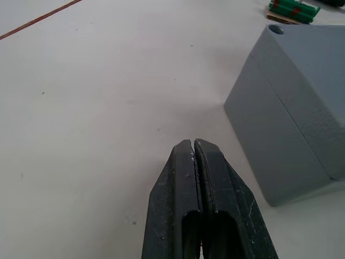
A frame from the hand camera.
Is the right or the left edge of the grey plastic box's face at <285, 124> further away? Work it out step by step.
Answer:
Normal (right, down, forward): x=-0.95, y=0.06, z=-0.31
Result: left
